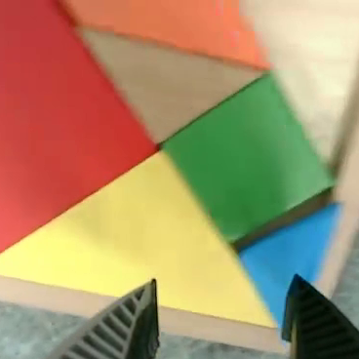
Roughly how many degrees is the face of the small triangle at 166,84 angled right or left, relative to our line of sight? Left by 1°.
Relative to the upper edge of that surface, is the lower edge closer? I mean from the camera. No.
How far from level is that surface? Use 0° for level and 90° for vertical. 5°.
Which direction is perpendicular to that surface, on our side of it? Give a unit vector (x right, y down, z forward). x=0.01, y=0.35, z=-0.94
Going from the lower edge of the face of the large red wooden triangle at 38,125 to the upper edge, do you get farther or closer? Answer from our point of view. Closer.
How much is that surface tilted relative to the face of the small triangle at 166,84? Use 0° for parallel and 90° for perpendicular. 5°.
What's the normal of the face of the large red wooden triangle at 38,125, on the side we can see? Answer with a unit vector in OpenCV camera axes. x=-0.02, y=0.43, z=-0.90
